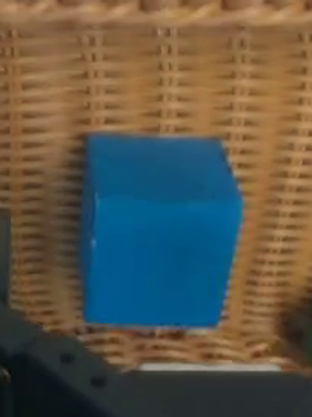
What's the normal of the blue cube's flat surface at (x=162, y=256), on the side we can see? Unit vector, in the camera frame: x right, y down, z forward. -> x=0.06, y=0.55, z=-0.83
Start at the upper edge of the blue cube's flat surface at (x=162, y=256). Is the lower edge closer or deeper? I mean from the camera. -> Deeper
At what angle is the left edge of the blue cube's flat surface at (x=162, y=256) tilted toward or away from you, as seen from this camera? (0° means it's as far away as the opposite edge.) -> Toward by 4°
